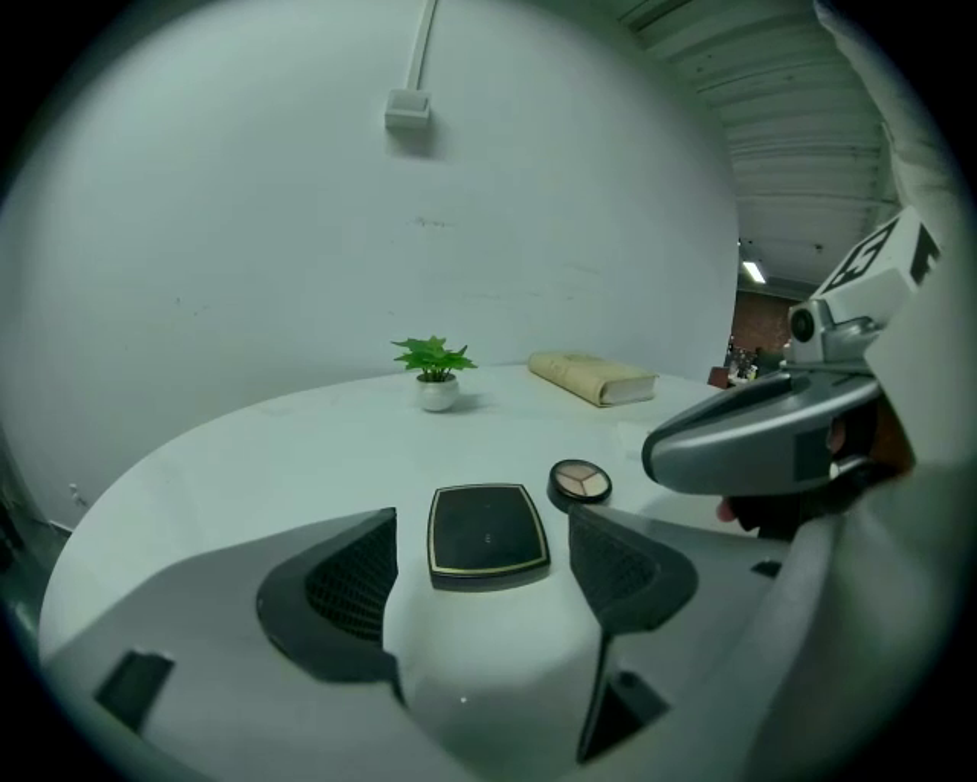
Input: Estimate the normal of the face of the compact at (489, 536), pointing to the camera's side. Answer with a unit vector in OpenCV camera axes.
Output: [0.00, -0.92, -0.39]
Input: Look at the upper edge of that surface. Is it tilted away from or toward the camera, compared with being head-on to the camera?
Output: Away
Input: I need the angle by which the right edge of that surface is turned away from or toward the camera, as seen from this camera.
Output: 0 deg
